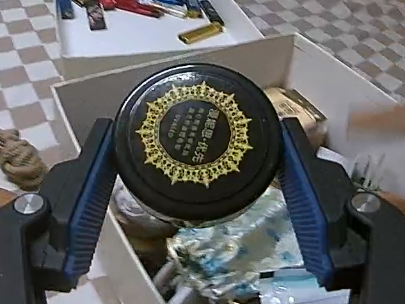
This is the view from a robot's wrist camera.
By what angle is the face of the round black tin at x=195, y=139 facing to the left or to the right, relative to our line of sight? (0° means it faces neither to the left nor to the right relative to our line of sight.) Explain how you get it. Normal (right, down, forward): x=0.07, y=-0.32, z=-0.94
Result: Right by 4°
